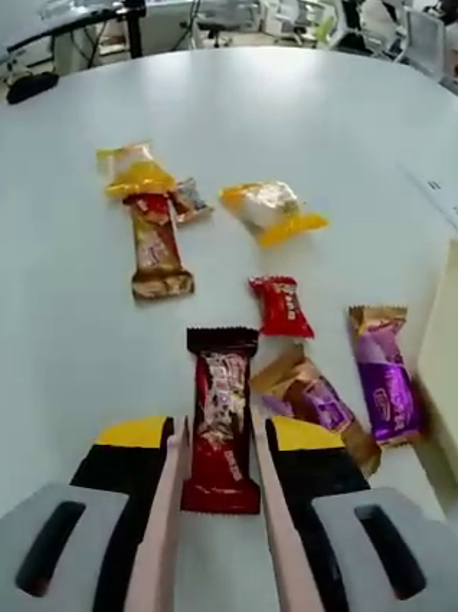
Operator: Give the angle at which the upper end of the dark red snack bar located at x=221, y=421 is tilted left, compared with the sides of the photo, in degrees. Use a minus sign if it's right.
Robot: -2
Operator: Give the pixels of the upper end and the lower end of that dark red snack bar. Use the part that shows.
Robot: x=225, y=327 and x=217, y=513
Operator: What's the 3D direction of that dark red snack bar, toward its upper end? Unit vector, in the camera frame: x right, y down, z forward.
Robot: x=0.03, y=-0.90, z=0.43
